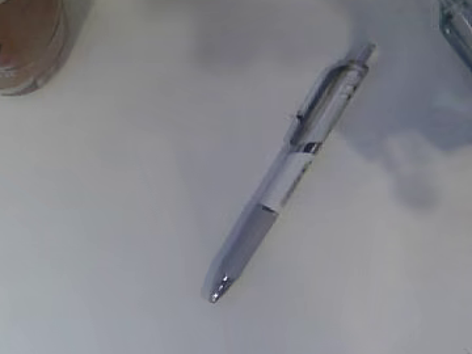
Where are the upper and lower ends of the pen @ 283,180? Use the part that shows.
365,41 and 211,301
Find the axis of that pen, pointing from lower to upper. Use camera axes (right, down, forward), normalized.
x=0.47, y=-0.87, z=0.15
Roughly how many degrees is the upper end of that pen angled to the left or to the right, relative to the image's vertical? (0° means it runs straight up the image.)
31° right
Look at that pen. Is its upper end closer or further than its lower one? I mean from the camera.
Further
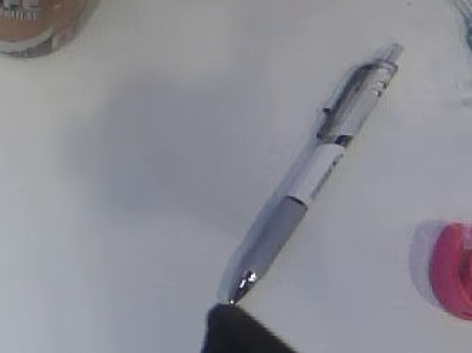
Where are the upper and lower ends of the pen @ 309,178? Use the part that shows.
394,43 and 230,303
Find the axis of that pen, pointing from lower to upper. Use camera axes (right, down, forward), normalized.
x=0.49, y=-0.80, z=0.34
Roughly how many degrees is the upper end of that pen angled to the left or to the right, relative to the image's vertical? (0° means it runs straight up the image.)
32° right
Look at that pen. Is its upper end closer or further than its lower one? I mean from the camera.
Further
